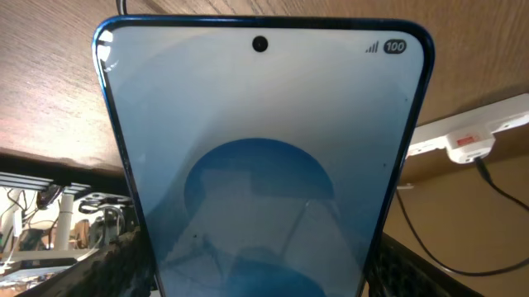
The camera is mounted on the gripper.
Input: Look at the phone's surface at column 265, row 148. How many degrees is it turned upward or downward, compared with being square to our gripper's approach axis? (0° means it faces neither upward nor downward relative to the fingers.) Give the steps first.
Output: Normal (right, down, forward): (-0.06, 0.48, -0.88)
Fingers: (0.00, -0.44, 0.90)
Result: 3° down.
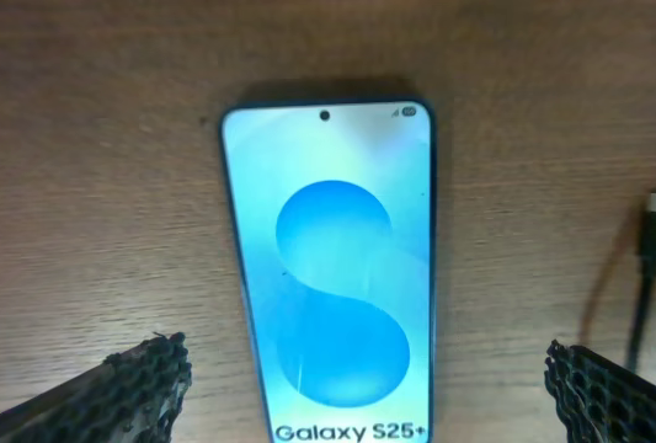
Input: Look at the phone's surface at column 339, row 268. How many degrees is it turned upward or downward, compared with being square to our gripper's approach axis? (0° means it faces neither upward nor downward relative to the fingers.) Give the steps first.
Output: Normal (right, down, forward): (-0.12, 0.33, -0.94)
Fingers: (0.11, -0.44, 0.89)
Result: 7° up.
